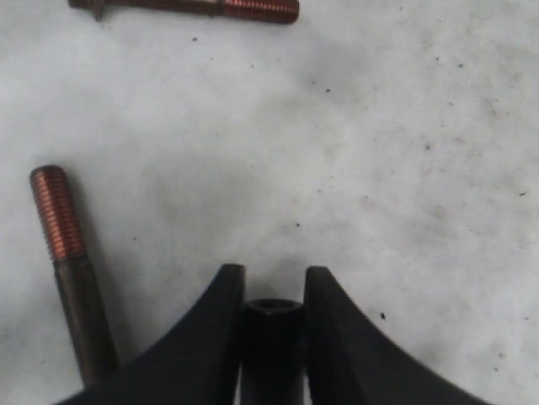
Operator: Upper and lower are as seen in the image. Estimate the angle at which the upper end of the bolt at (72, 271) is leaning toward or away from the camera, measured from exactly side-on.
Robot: 2° away from the camera
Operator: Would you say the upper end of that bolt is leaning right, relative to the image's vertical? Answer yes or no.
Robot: no
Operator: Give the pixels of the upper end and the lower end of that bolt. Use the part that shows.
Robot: (42, 166) and (103, 379)
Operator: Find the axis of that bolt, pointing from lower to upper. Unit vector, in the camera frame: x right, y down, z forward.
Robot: (-0.32, -0.95, 0.04)
